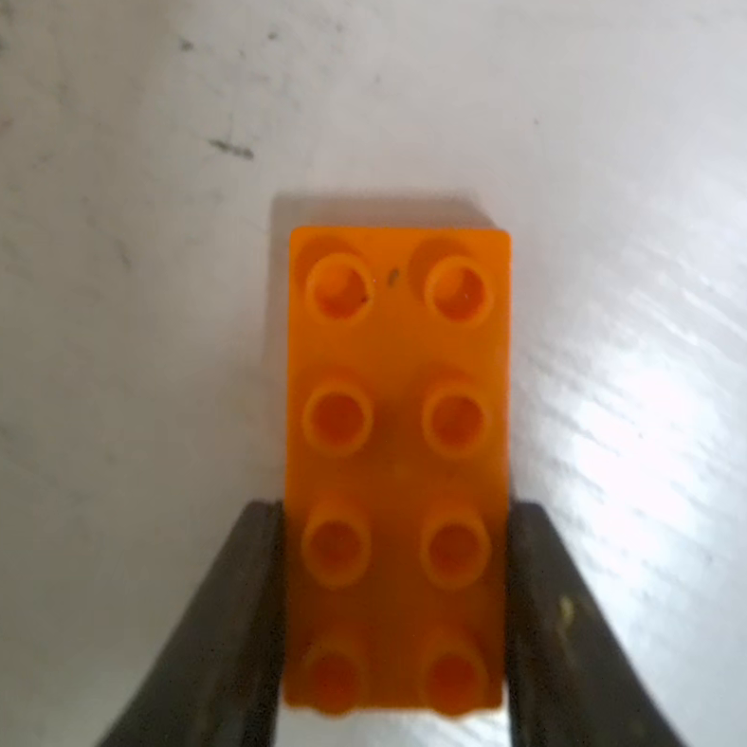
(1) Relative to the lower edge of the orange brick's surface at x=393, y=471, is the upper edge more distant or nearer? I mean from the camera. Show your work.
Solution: Normal (right, down, forward): (-0.05, 0.26, -0.97)
Result: nearer
